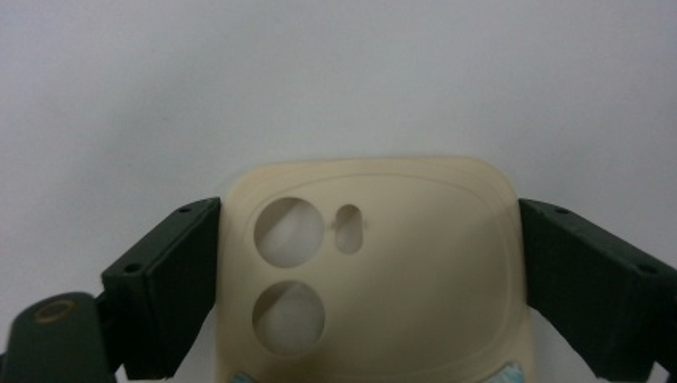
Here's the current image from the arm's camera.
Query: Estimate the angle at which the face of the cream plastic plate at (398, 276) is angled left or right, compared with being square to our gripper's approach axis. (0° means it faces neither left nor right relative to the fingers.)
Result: 0°
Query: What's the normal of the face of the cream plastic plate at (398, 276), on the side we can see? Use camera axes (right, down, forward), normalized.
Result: (0.00, -0.12, -0.99)
